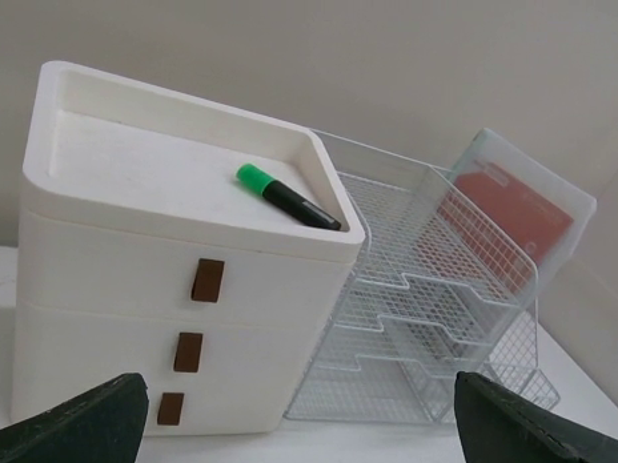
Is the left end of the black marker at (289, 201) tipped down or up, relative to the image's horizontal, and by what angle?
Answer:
32° up
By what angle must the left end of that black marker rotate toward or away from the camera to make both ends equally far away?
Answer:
Turn it 20° toward the camera
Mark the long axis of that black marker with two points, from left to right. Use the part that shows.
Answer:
(238, 170) and (338, 231)
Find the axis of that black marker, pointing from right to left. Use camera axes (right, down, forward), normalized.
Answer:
[-0.82, -0.51, 0.27]
